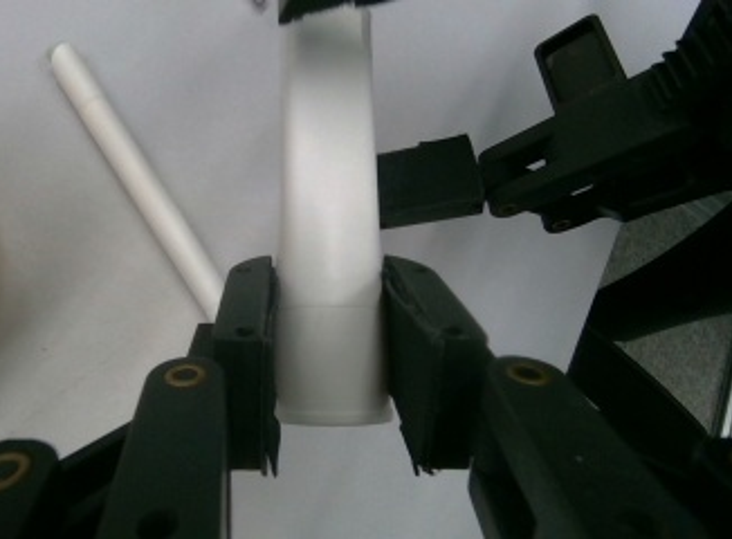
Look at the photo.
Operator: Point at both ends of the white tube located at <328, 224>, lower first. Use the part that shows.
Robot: <328, 424> and <327, 10>
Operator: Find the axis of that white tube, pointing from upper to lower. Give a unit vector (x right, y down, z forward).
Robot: x=0.01, y=0.99, z=-0.16
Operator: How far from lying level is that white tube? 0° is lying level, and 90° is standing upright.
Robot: 6 degrees
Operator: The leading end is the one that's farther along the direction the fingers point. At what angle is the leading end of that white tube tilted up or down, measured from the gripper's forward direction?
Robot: 63 degrees up
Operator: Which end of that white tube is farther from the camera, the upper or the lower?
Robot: the upper end
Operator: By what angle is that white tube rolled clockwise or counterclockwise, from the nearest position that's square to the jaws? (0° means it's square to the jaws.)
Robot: 1 degree clockwise
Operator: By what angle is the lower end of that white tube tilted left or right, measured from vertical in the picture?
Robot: 0 degrees
